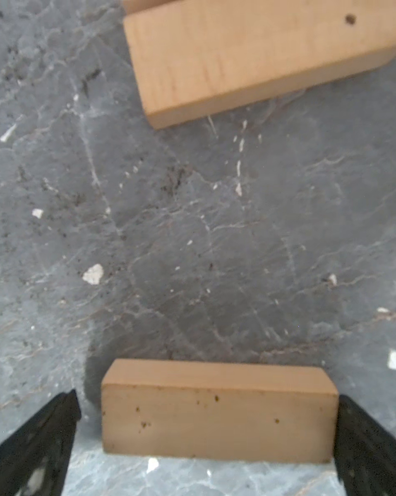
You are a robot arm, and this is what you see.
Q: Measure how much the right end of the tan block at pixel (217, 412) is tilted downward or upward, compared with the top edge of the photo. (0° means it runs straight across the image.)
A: 3 deg downward
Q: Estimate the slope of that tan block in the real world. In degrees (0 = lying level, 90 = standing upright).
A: 0 deg
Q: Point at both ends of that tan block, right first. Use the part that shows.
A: (342, 418) and (97, 407)
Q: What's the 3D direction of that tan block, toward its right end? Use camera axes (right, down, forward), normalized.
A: [1.00, 0.04, -0.04]
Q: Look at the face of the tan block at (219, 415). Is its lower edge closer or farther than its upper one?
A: farther
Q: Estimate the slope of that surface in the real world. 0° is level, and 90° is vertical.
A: 2 deg
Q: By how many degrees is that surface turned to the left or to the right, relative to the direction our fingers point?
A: 2 deg to the left
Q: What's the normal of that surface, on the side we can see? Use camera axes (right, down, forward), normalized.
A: [-0.05, 0.09, -0.99]
